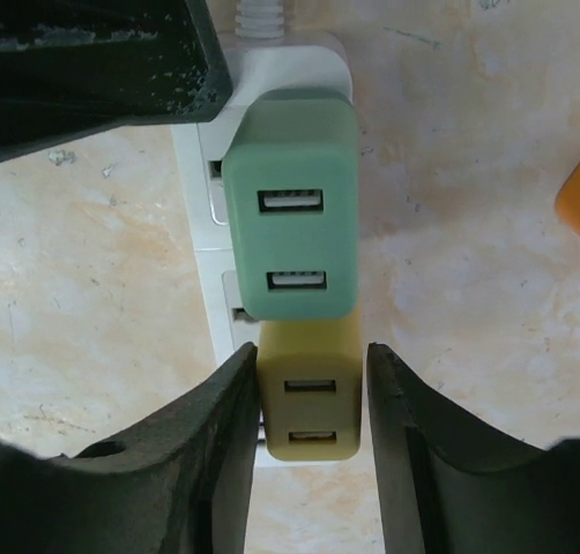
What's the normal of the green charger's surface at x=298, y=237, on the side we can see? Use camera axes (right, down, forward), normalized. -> (-0.04, 0.52, -0.85)
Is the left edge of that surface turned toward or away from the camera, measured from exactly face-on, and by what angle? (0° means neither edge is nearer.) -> 2 deg away
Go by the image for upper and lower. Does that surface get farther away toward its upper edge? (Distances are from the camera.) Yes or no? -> no
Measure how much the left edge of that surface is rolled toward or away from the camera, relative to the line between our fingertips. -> 1 deg toward
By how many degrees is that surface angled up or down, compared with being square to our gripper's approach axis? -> 18 deg up
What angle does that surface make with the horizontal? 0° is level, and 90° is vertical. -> 0 deg
